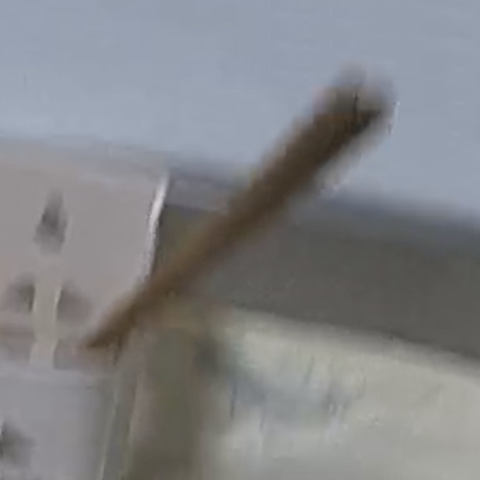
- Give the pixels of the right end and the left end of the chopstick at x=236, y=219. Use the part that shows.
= x=378, y=88 and x=90, y=350
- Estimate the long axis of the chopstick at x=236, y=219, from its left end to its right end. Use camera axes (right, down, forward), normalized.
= x=0.57, y=-0.49, z=-0.65
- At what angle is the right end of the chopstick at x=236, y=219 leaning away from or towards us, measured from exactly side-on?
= towards by 42 deg
